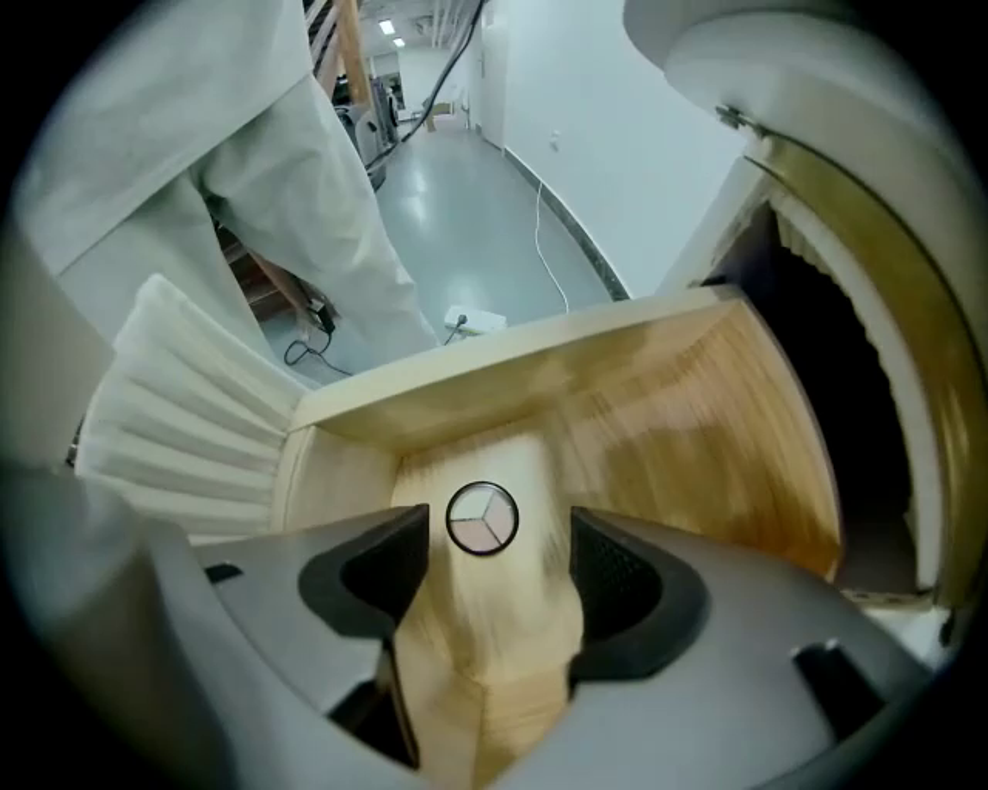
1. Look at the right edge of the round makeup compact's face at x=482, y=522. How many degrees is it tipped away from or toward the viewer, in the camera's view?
6 degrees toward the viewer
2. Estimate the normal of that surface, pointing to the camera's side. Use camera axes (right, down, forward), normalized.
x=-0.05, y=-0.37, z=-0.93
